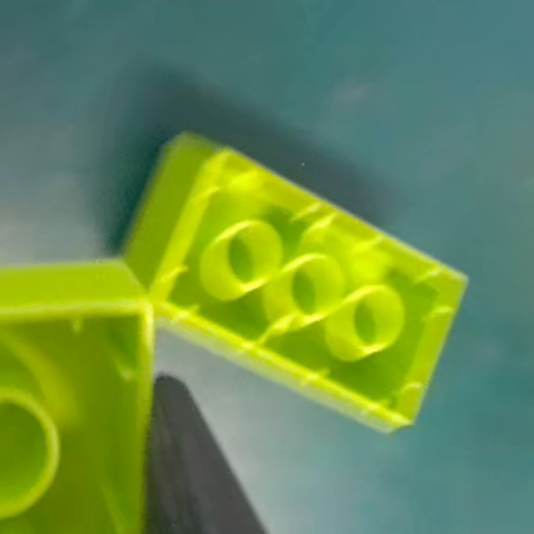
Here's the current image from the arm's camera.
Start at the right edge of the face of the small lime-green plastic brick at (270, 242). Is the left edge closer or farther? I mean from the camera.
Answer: Closer
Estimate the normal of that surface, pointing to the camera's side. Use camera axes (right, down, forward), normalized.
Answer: (0.51, 0.27, -0.82)
